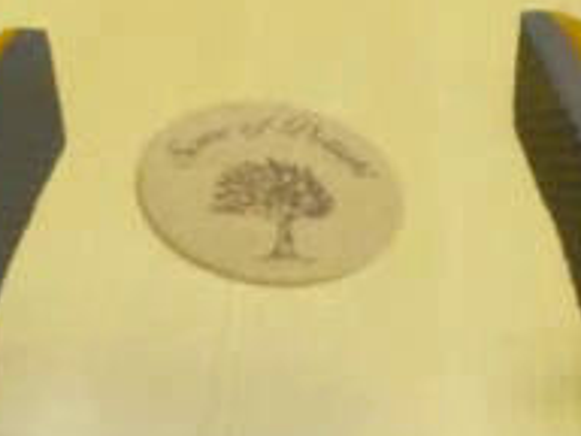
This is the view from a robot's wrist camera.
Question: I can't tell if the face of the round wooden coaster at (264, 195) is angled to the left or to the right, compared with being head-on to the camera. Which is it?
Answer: Right.

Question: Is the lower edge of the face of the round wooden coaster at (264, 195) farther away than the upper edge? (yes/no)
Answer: No.

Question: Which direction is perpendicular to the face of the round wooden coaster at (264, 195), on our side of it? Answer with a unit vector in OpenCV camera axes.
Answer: [0.26, -0.49, -0.83]

